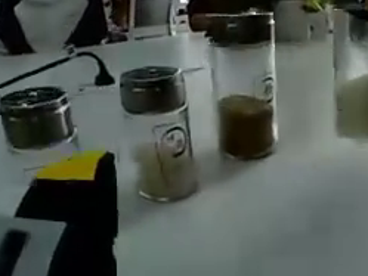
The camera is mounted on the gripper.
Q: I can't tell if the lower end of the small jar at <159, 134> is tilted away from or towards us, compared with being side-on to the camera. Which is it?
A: away
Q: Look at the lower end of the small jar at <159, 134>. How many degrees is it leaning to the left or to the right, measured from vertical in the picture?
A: 8° right
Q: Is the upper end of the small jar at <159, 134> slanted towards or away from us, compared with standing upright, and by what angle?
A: 3° away
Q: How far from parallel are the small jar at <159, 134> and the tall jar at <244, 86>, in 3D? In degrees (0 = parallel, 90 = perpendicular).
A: 3°
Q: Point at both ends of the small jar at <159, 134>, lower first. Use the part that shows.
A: <170, 201> and <151, 66>
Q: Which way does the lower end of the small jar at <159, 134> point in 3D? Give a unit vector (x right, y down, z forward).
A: [0.09, 0.93, 0.36]
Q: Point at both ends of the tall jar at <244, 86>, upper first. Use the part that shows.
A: <238, 13> and <250, 158>
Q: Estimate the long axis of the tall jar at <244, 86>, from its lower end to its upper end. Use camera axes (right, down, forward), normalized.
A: [-0.13, -0.91, -0.39]
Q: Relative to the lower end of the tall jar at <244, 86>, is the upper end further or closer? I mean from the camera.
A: closer
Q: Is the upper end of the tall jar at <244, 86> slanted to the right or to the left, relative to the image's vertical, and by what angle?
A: 5° left
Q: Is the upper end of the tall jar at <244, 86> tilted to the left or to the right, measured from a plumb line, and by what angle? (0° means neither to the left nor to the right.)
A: 1° left
